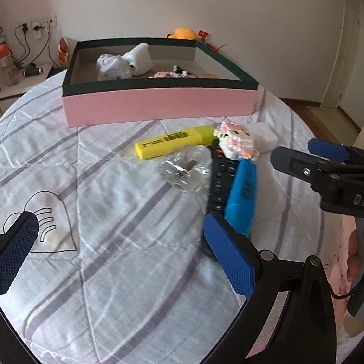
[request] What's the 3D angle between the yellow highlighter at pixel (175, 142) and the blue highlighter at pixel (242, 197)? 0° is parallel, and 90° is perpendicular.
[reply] 41°
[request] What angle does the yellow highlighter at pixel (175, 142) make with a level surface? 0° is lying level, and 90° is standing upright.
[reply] 4°
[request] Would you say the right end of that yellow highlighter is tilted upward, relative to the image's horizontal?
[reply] yes
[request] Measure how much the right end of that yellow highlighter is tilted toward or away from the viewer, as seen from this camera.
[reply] away by 25°
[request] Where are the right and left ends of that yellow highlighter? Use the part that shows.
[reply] (216, 130) and (134, 154)
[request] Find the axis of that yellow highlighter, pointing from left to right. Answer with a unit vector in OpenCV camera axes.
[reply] [0.87, -0.31, 0.37]
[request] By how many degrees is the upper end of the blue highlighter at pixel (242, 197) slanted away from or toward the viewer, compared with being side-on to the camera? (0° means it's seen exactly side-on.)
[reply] away by 50°
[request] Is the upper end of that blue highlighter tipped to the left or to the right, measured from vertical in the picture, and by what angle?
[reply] right by 9°
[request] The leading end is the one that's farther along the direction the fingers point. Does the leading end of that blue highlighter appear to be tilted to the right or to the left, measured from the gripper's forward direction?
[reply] right
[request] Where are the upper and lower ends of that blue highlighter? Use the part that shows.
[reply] (247, 159) and (235, 235)
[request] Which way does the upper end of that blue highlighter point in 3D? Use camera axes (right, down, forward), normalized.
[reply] [0.33, -0.60, 0.73]
